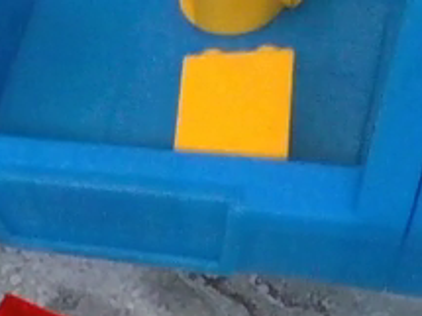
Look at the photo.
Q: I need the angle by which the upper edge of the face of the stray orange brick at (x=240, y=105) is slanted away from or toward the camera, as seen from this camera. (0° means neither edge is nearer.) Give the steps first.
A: Normal (right, down, forward): x=-0.04, y=-0.62, z=-0.78
Result: Away by 42°.
